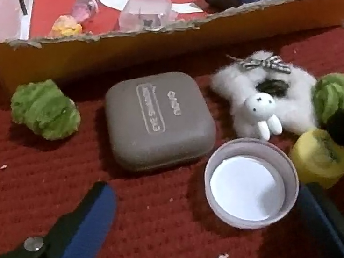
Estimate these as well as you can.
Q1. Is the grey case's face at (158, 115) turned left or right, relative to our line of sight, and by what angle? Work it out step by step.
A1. Normal (right, down, forward): x=0.00, y=-0.57, z=-0.82
Result: Left by 3°

